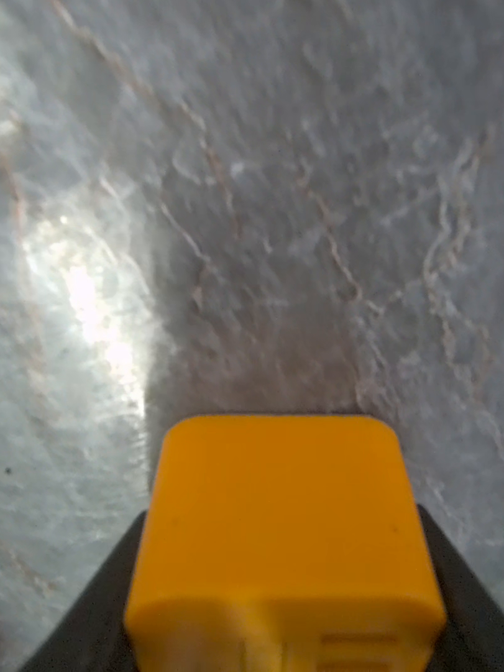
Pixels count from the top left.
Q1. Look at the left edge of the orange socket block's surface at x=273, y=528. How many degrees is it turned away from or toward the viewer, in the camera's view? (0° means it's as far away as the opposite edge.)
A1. Toward by 3°.

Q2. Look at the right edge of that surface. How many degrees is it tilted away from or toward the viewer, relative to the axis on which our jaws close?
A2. Away by 3°.

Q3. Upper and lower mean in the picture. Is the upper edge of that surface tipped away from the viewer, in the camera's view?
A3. Yes.

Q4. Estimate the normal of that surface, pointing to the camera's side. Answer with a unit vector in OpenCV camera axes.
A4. x=0.01, y=-0.72, z=-0.70

